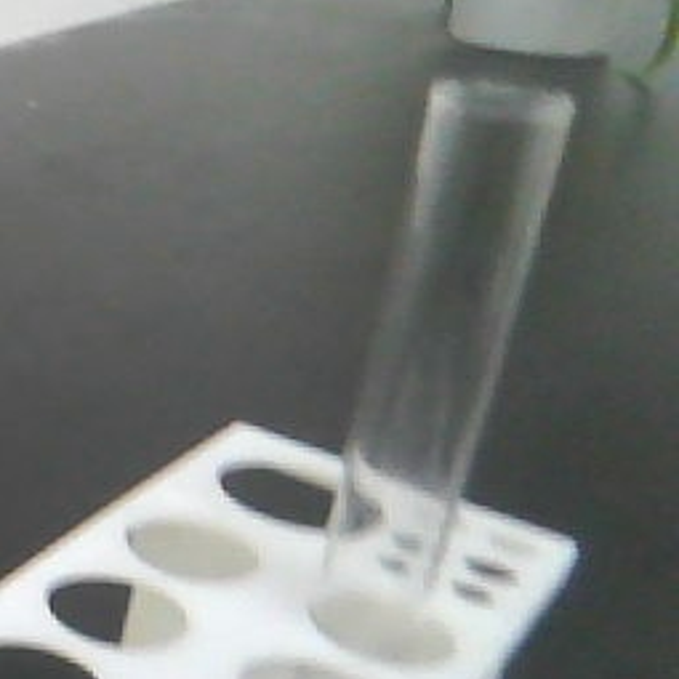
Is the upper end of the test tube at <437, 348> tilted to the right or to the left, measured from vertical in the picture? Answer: right
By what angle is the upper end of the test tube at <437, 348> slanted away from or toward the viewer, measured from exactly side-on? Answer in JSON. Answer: {"direction": "toward", "degrees": 23}
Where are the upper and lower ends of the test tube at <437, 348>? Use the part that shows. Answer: <508, 83> and <370, 594>
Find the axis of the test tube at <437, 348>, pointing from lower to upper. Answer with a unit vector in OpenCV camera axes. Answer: [0.17, -0.91, -0.39]
